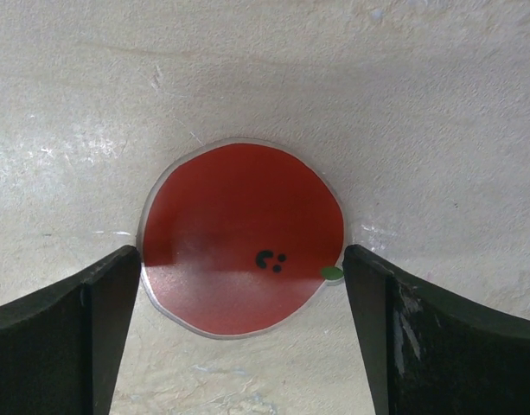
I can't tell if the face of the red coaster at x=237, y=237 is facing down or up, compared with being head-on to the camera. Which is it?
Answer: down
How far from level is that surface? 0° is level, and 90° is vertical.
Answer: 1 deg
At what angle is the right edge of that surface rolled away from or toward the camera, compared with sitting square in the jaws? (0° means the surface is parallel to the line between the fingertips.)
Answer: 0 deg
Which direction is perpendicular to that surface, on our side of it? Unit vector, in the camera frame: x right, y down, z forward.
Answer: x=0.04, y=0.32, z=-0.95
